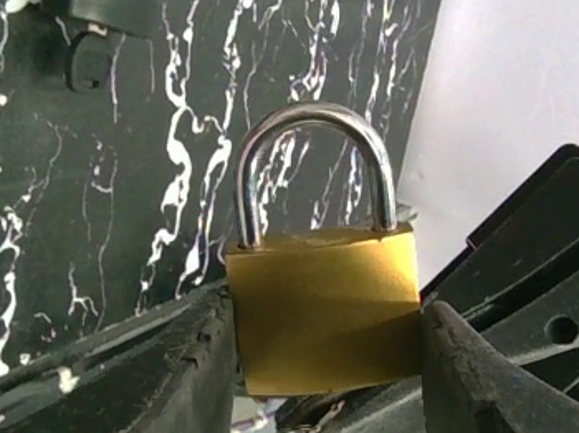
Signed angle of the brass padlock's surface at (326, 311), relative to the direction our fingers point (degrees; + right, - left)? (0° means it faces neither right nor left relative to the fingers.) 1
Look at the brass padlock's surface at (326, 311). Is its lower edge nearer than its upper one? no
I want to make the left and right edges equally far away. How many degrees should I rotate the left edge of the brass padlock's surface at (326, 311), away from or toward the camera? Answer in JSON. {"turn": "none", "degrees": 0}
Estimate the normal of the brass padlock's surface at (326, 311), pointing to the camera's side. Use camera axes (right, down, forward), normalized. (-0.06, 0.28, -0.96)
